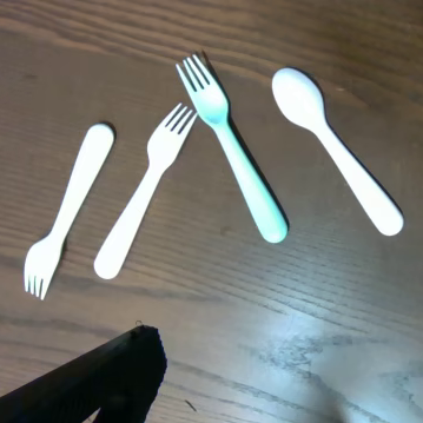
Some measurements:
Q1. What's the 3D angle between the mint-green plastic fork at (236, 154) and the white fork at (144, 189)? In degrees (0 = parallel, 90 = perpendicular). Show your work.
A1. Ends: lower (279, 241); upper (187, 57)
Axis, upper to lower (right, down, forward): x=0.43, y=0.90, z=-0.10
Other ends: upper (184, 106); lower (102, 278)
Other axis, lower to upper: x=0.42, y=-0.87, z=-0.24
Result: 55°.

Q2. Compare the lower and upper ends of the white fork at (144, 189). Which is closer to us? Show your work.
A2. Ends: upper (184, 106); lower (102, 278)
Axis, lower to upper (right, down, forward): x=0.42, y=-0.87, z=-0.24
Result: Upper.

